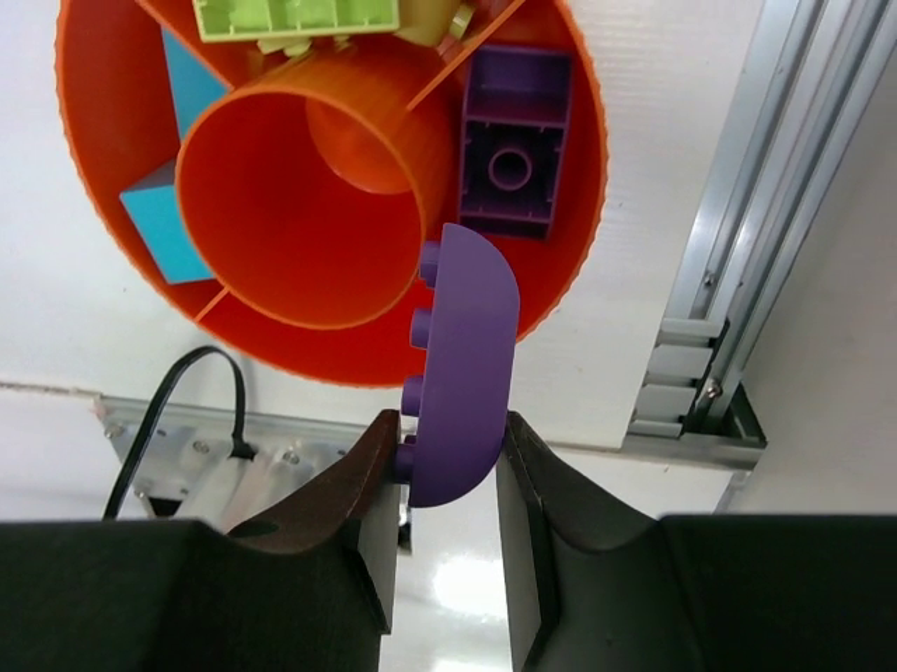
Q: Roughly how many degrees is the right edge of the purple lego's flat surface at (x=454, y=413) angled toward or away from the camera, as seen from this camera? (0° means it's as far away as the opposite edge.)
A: 7° away from the camera
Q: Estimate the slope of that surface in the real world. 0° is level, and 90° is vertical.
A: 32°
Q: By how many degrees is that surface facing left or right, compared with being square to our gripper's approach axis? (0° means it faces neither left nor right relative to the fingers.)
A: 9° right
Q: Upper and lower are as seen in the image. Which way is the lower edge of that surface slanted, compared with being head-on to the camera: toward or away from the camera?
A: away from the camera
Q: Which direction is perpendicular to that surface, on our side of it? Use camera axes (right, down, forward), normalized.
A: [0.11, 0.10, -0.99]
